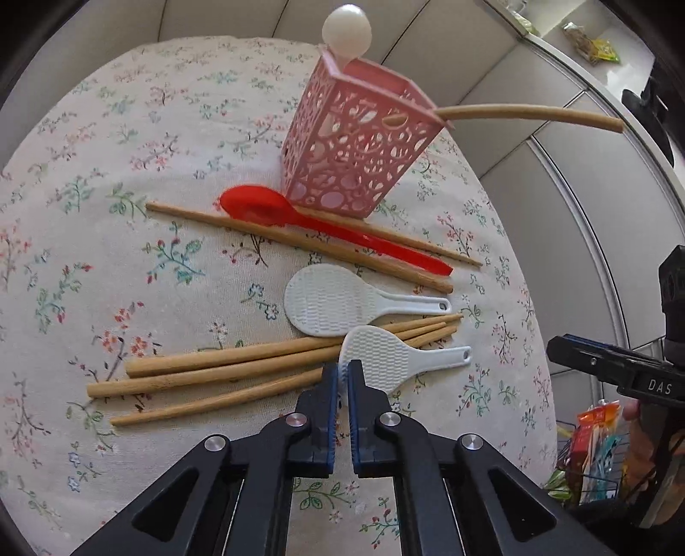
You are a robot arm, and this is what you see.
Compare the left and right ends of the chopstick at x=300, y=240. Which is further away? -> Right.
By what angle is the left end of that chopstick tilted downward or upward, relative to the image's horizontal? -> Up by 15 degrees.
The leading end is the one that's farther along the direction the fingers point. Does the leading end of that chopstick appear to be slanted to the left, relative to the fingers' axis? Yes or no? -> No.
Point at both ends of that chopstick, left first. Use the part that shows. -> x=145, y=205 and x=453, y=288
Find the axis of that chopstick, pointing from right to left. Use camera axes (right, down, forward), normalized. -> [-0.91, -0.24, -0.34]
